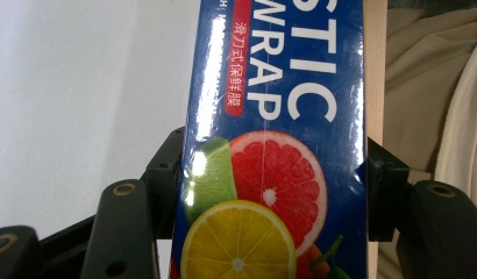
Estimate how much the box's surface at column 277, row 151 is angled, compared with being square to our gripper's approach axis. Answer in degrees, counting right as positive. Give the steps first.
Normal (right, down, forward): x=0.01, y=-0.22, z=-0.98
Fingers: x=0.00, y=-0.30, z=0.95
Result: 1
